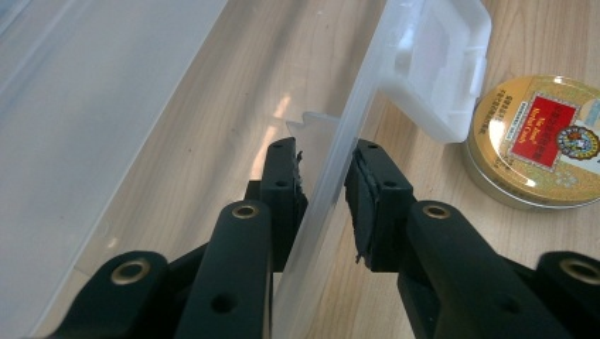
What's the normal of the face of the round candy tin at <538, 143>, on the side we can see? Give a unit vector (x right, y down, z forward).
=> x=-0.18, y=-0.35, z=-0.92
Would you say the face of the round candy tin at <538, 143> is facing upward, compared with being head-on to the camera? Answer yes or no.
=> Yes.
